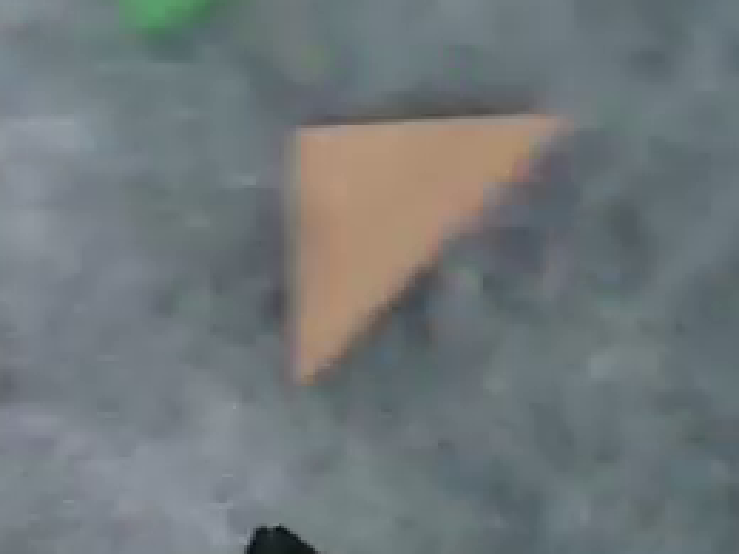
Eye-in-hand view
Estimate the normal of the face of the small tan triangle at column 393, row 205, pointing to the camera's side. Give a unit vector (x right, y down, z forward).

x=0.27, y=0.13, z=-0.95

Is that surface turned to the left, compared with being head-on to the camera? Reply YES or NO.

NO

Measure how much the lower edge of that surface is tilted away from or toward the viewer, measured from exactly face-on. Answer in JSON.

{"direction": "away", "degrees": 5}

